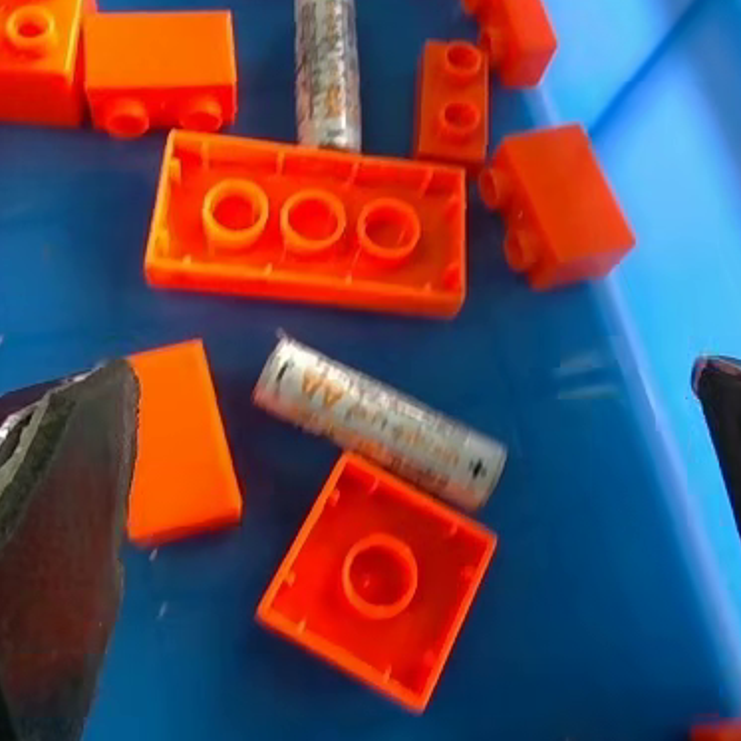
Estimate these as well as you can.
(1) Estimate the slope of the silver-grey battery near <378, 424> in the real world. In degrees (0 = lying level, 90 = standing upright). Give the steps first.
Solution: Ends: left <264, 364>; right <495, 485>
Axis, right to left (right, down, forward): x=-0.89, y=-0.46, z=0.00
Up: x=0.17, y=-0.29, z=-0.94
Result: 1 degree
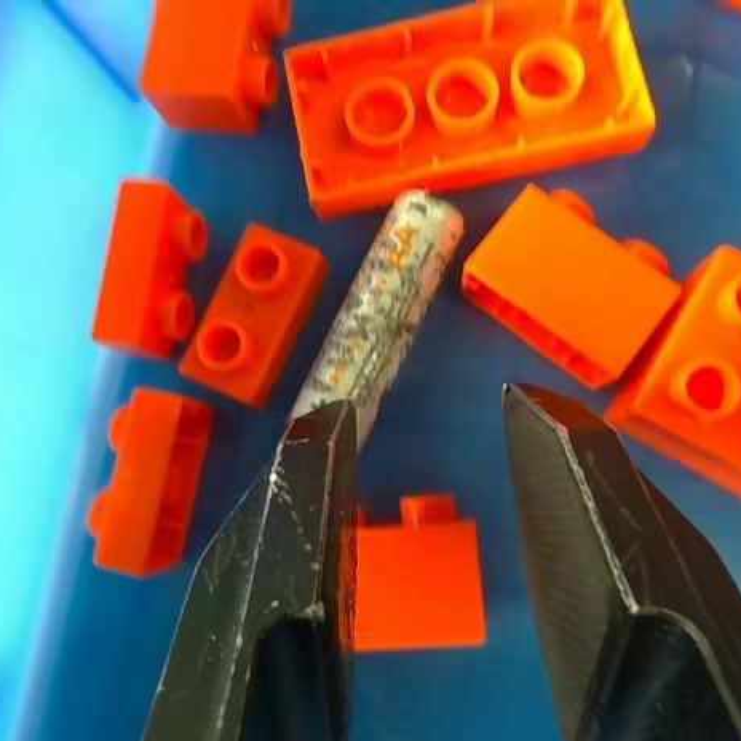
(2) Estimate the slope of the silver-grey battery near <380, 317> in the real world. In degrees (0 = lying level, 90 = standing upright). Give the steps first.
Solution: Ends: upper <440, 199>; lower <322, 432>
Axis, lower to upper (right, down, forward): x=0.45, y=-0.89, z=-0.04
Up: x=-0.11, y=-0.15, z=-0.98
Result: 7 degrees
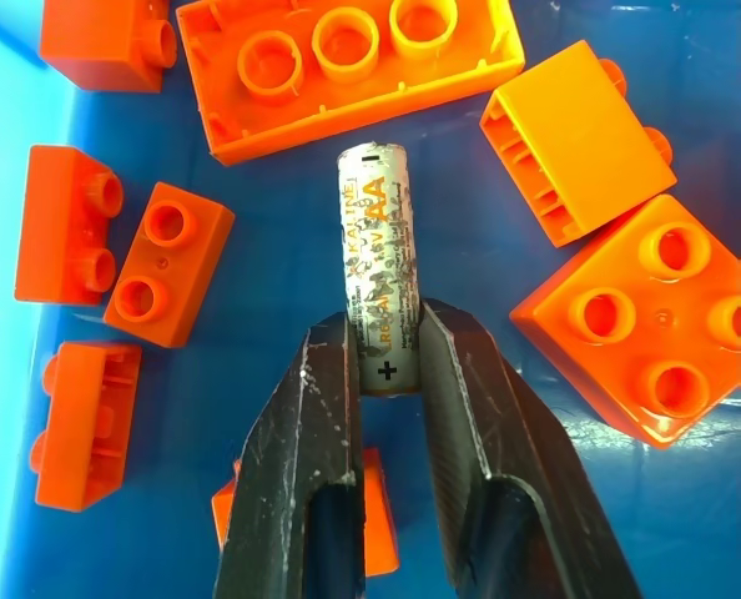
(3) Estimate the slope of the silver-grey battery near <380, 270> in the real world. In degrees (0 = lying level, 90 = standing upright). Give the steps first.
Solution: Ends: upper <371, 142>; lower <389, 395>
Axis, lower to upper (right, down, forward): x=-0.07, y=-0.99, z=0.12
Up: x=-0.03, y=-0.04, z=-1.00
Result: 5 degrees
